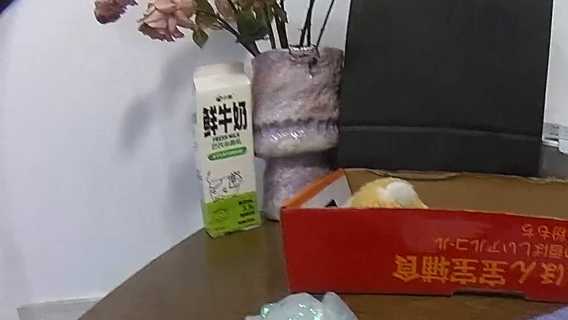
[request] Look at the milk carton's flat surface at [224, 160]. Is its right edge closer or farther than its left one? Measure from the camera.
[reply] Farther.
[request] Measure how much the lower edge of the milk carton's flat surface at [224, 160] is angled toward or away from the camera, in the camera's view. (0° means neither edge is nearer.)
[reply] 2° away from the camera.
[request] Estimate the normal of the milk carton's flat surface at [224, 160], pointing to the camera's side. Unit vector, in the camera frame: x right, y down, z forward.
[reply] x=0.29, y=0.05, z=-0.95
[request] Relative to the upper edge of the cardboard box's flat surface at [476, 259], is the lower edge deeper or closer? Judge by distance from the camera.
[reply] Deeper.
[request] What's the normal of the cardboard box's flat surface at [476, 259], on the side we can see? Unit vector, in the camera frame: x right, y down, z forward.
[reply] x=-0.32, y=0.17, z=-0.93
